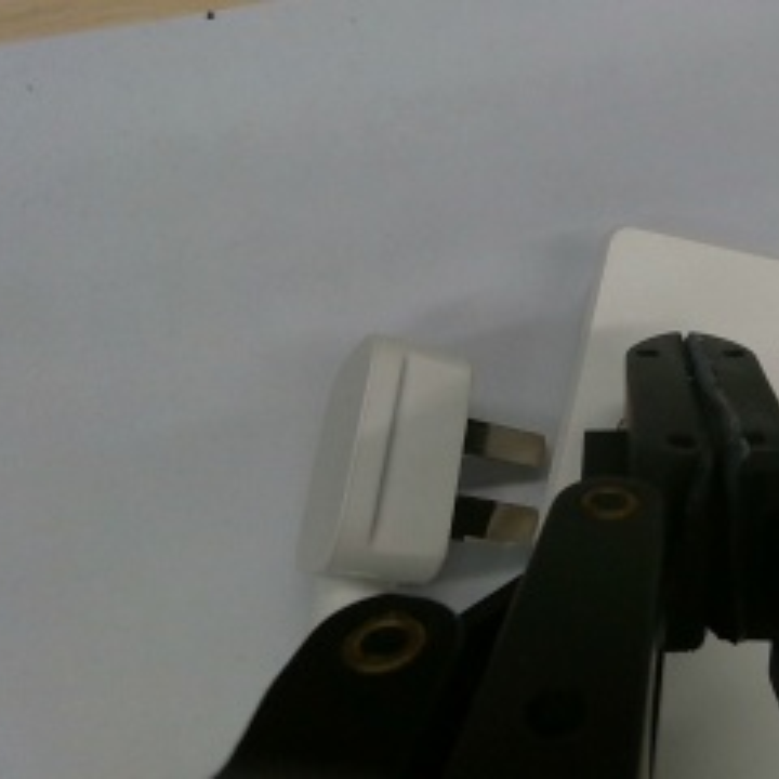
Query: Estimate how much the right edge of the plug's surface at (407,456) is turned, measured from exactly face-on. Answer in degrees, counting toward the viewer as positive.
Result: -13
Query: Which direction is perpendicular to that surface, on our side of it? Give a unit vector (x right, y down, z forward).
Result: [0.21, -0.20, -0.96]
